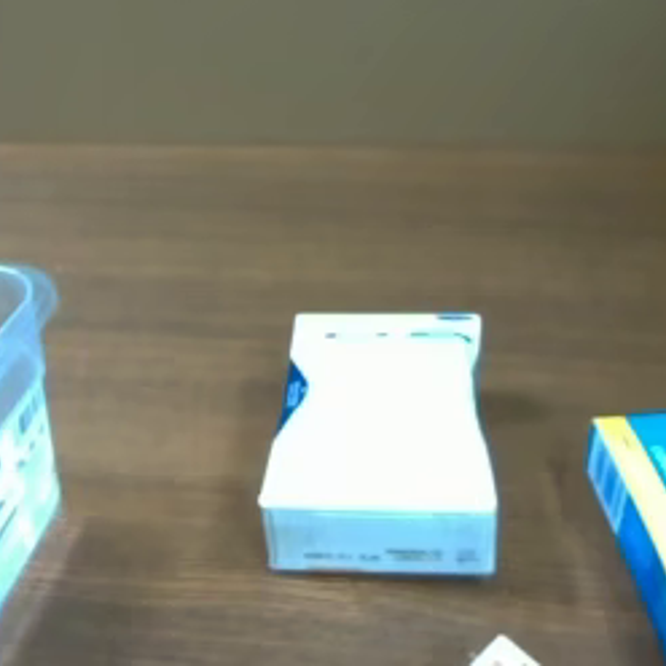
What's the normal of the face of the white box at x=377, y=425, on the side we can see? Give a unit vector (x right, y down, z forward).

(-0.06, -0.78, -0.62)

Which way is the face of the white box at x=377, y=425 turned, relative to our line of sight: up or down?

up

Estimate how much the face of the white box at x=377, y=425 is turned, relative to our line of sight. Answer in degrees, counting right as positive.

-3

